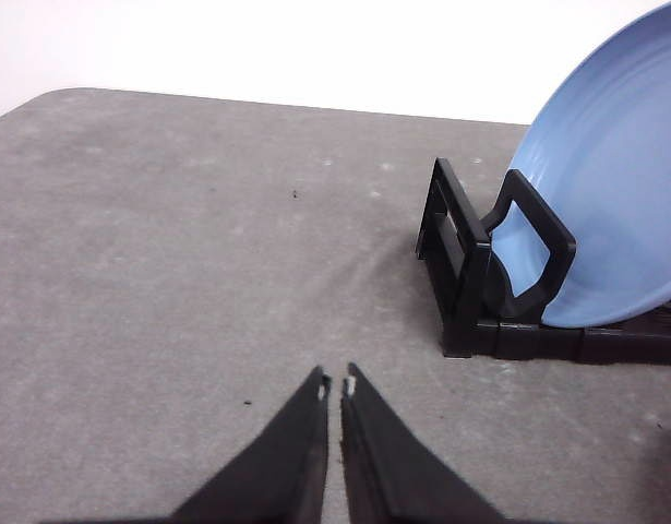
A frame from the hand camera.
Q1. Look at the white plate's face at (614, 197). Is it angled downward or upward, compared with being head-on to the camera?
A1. up

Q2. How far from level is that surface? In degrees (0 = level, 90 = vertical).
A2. 70°

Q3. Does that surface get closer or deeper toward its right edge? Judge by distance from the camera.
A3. closer

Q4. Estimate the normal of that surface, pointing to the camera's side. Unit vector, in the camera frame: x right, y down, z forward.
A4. [-0.91, -0.32, -0.26]

